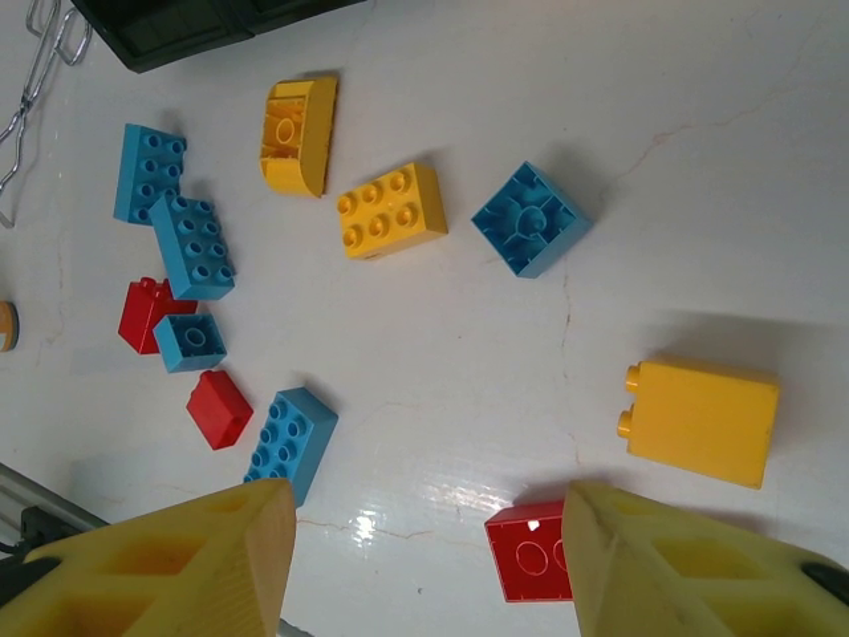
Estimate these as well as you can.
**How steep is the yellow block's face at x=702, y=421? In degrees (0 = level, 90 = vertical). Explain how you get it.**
Normal (right, down, forward): (-0.55, 0.01, -0.83)
Up: (-0.54, 0.02, -0.84)
Result: 1°

